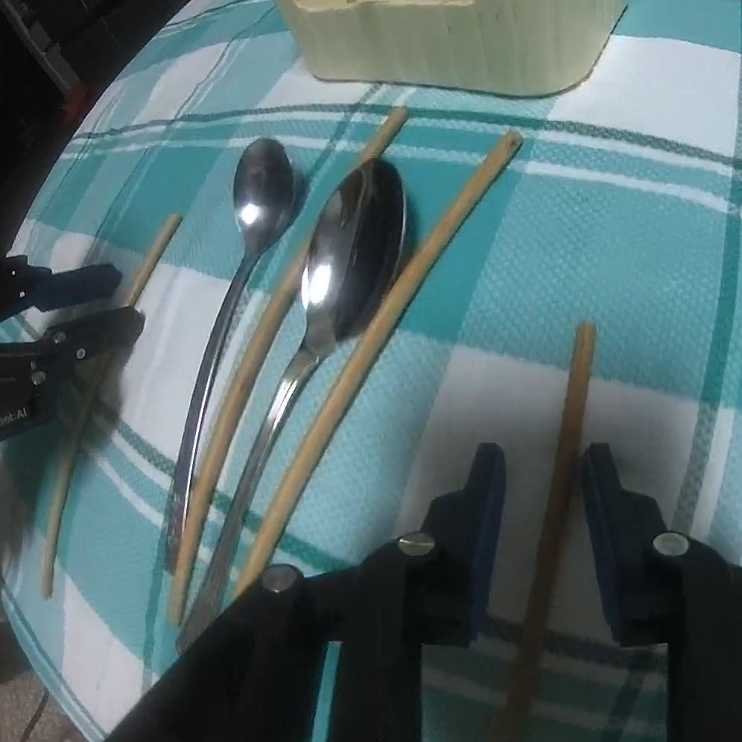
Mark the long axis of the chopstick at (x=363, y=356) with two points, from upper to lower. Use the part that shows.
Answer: (x=516, y=133) and (x=241, y=594)
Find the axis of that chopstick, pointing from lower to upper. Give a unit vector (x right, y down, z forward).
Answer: (0.52, -0.85, 0.03)
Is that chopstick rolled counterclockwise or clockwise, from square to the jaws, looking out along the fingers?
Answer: CW
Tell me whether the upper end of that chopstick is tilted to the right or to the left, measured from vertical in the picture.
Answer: Right
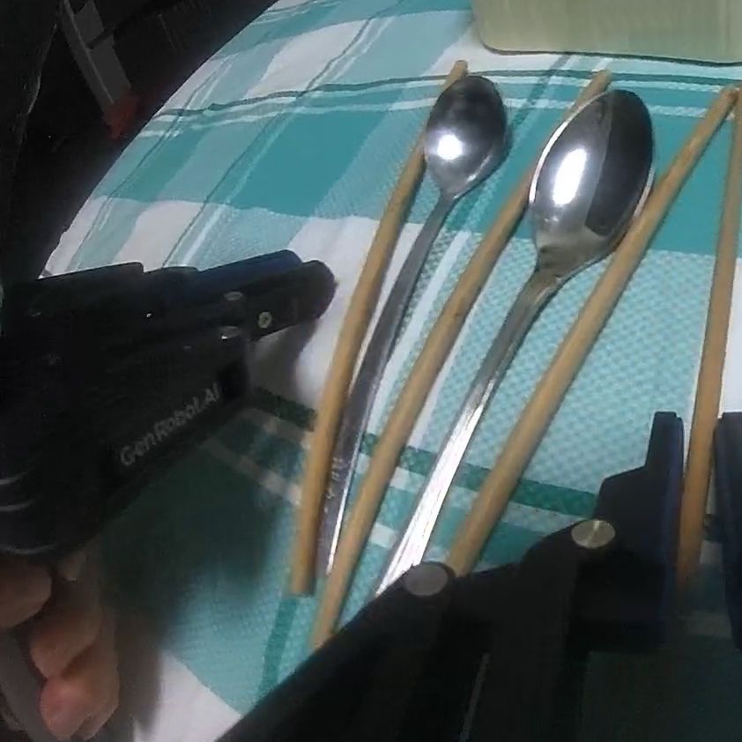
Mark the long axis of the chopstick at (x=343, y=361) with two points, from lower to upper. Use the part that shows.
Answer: (x=299, y=595) and (x=429, y=136)
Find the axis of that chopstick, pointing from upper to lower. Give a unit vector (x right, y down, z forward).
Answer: (-0.26, 0.87, -0.42)
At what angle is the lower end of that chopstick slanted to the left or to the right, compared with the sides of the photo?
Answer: 16 degrees left
